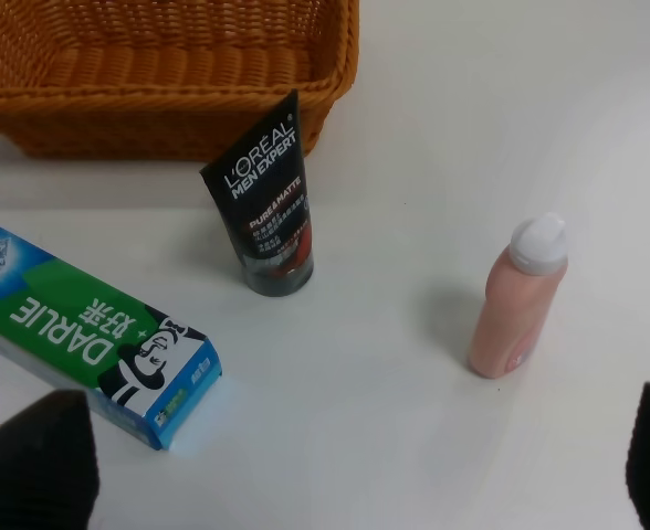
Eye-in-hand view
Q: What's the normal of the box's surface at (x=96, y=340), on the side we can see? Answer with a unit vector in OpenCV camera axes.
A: [-0.05, -0.60, -0.80]
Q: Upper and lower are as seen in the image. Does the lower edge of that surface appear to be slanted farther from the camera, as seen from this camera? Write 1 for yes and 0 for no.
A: 0
